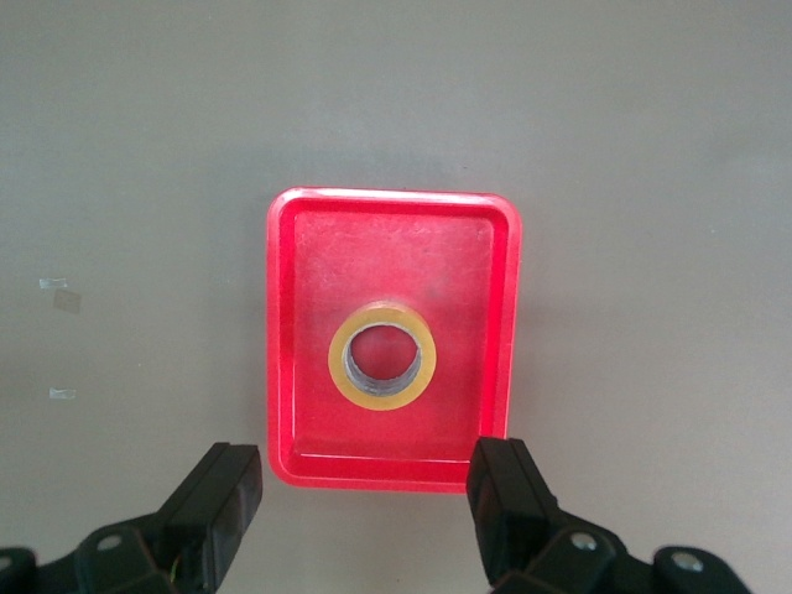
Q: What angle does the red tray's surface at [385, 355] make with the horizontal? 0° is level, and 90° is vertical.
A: 0°.
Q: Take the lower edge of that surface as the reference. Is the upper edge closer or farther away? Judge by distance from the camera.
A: Closer.
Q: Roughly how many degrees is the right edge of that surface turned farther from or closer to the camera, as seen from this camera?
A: 2° closer to the camera.
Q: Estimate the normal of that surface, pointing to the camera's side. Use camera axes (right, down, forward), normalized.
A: x=-0.02, y=0.15, z=-0.99
